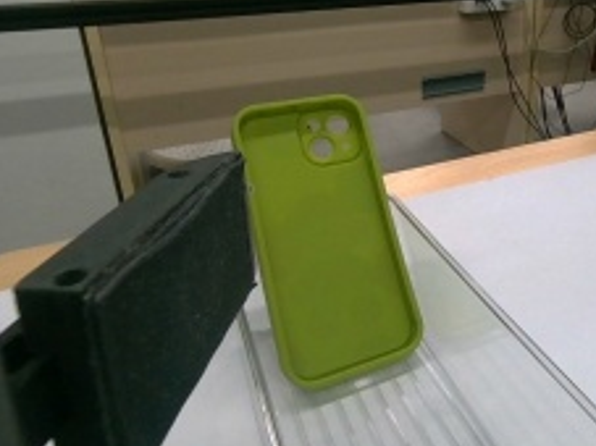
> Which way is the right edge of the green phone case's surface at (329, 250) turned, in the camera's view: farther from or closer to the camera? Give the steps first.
Normal (right, down, forward): [0.10, -0.20, -0.98]
Result: Farther from the camera.
